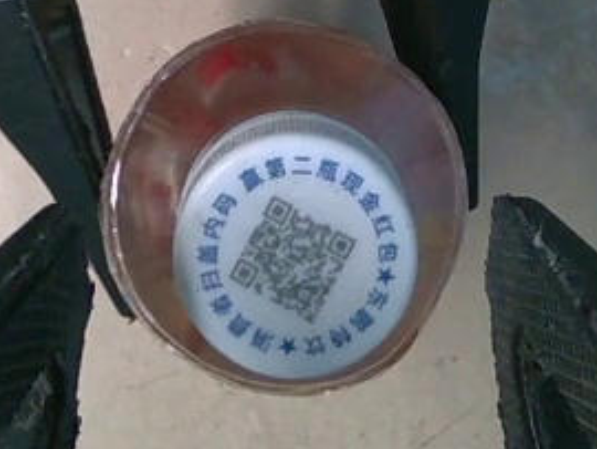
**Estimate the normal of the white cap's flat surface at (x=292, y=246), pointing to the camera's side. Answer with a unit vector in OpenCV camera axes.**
x=0.03, y=0.34, z=-0.94

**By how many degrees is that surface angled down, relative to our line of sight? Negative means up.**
21

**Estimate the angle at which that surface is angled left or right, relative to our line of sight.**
Right by 2 degrees.

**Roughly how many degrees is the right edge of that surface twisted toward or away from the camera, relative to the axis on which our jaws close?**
Away by 2 degrees.

